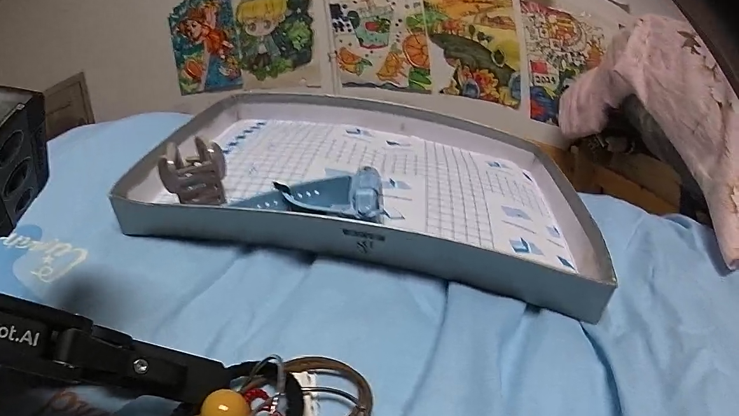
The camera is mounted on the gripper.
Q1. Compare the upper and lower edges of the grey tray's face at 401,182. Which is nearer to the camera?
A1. the lower edge

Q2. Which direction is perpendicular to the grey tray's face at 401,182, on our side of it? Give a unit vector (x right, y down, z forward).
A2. (0.12, -0.86, -0.49)

